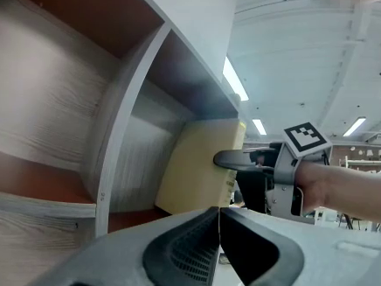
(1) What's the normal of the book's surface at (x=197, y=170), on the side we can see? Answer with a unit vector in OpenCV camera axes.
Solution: x=-0.56, y=-0.43, z=-0.71
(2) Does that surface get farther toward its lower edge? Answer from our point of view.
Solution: Nope
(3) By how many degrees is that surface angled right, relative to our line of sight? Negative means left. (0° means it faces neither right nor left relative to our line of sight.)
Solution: -33
